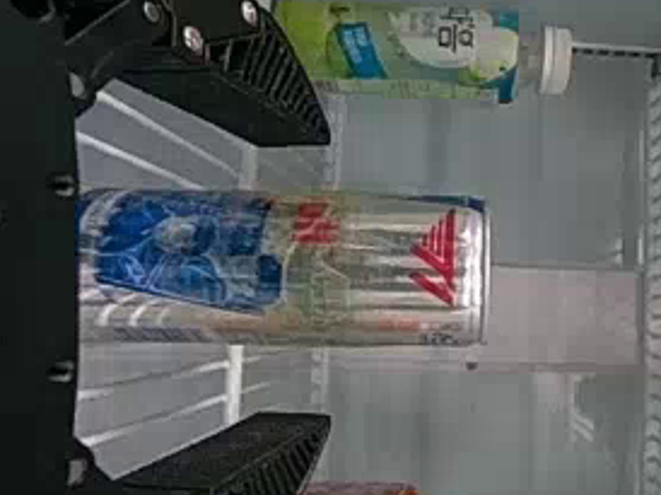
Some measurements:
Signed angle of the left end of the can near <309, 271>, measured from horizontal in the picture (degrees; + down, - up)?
-2
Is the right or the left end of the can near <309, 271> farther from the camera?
the left end
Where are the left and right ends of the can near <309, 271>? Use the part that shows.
<76, 263> and <489, 277>
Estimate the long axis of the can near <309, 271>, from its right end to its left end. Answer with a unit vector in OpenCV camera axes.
[-0.97, -0.03, 0.24]
